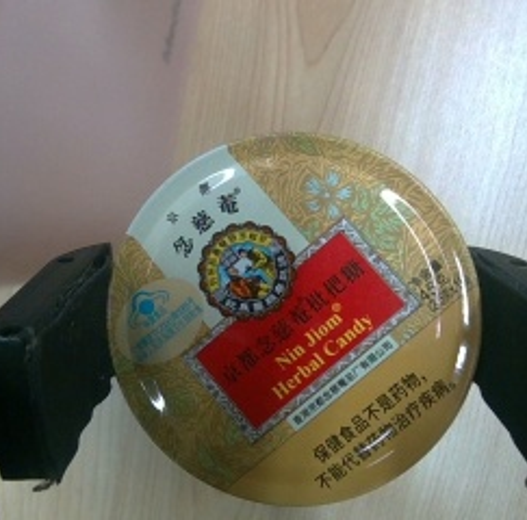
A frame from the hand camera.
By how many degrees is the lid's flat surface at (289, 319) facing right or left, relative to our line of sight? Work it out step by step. Normal (right, down, forward): [-0.05, 0.08, -1.00]
Result: 0 degrees
